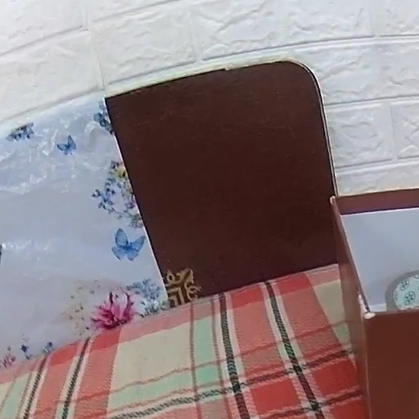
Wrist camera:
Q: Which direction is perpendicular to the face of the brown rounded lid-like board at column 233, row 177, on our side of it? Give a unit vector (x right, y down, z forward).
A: (0.07, 0.17, -0.98)
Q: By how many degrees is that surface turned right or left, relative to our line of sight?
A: Right by 6°.
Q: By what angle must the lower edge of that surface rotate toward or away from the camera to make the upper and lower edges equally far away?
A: Turn it toward the camera by 7°.
